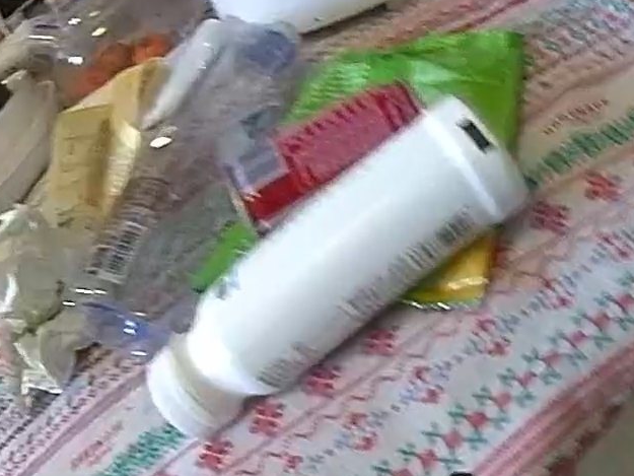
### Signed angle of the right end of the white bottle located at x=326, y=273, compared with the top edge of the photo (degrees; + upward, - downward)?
39

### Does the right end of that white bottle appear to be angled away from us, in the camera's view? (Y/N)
N

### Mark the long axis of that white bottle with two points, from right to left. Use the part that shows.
x=501, y=143 and x=165, y=418

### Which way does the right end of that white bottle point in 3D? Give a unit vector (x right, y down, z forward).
[0.78, -0.60, -0.18]

